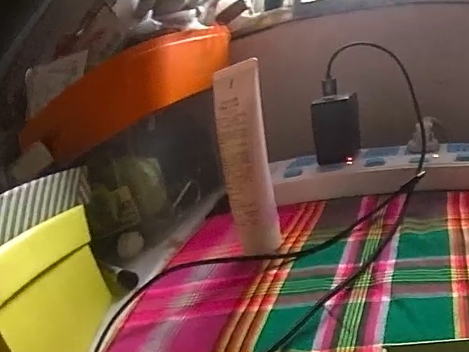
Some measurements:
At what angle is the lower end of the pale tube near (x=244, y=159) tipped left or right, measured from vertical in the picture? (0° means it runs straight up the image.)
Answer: 9° right
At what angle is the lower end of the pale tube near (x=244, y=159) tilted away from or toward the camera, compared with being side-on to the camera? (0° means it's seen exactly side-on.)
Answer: 9° away
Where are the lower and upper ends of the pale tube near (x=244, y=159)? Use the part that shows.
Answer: (x=264, y=255) and (x=235, y=63)
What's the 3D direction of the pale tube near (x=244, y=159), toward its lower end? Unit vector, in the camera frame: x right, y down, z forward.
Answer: [0.25, 0.95, 0.18]
